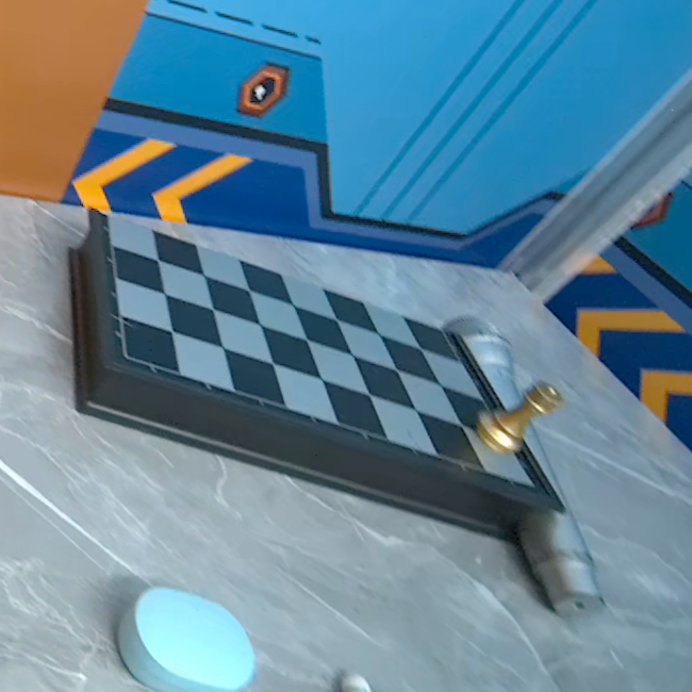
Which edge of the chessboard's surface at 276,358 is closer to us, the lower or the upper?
lower

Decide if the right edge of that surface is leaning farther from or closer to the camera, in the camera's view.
farther

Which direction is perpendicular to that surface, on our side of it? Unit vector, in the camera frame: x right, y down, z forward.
[0.58, -0.68, -0.45]

